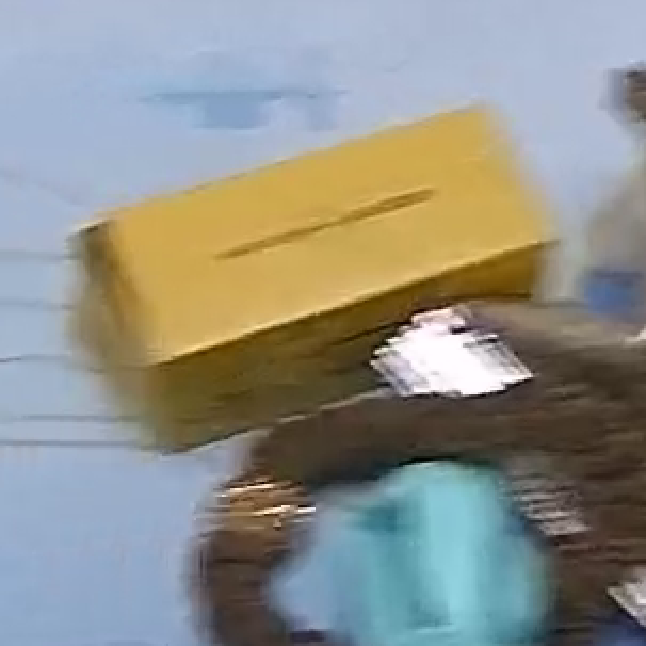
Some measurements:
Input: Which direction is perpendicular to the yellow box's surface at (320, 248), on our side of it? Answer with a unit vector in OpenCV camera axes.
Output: [0.04, -0.46, -0.88]
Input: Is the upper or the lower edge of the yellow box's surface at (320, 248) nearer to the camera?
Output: Lower
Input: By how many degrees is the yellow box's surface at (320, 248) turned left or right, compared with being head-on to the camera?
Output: Right by 2 degrees
